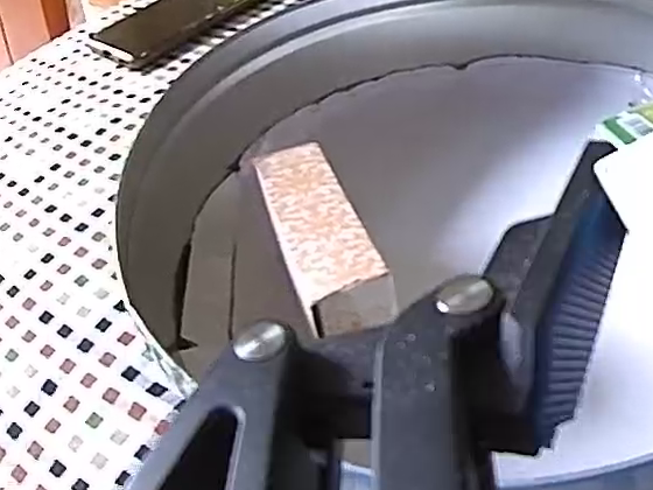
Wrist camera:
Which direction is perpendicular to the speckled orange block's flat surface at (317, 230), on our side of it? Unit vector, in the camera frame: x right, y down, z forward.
[-0.24, -0.74, -0.63]
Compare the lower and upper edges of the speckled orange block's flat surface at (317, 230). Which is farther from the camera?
upper
